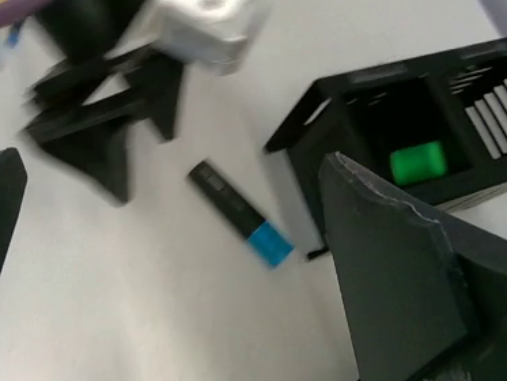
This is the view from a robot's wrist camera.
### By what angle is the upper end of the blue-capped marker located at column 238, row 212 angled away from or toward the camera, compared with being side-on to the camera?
5° away.

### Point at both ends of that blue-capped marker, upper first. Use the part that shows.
column 195, row 167 and column 284, row 259

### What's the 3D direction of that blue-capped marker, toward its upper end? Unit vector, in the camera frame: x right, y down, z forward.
x=-0.71, y=-0.70, z=0.09

